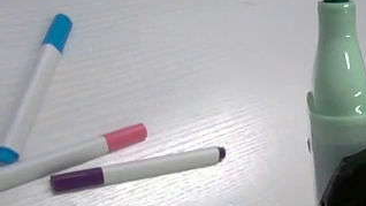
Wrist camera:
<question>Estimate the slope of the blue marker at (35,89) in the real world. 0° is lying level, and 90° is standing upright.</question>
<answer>0 degrees</answer>
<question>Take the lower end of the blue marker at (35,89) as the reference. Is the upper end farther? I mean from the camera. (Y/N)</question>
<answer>Y</answer>
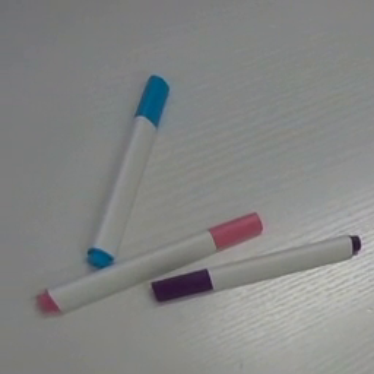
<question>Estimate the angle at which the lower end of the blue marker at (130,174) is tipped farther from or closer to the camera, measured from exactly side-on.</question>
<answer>25 degrees closer</answer>
